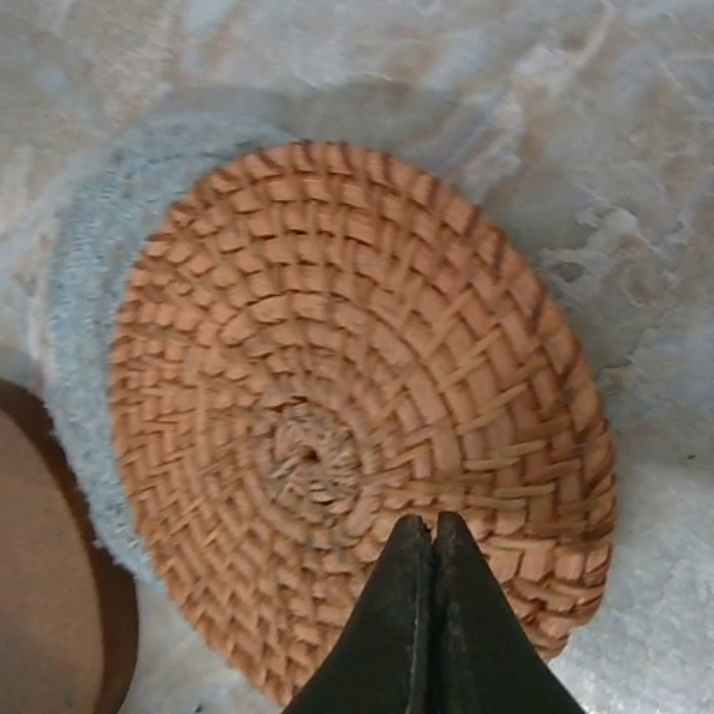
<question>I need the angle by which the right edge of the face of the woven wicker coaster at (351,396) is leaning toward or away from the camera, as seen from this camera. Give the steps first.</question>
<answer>Normal (right, down, forward): [-0.55, 0.16, -0.82]
Result: 34 deg toward.</answer>
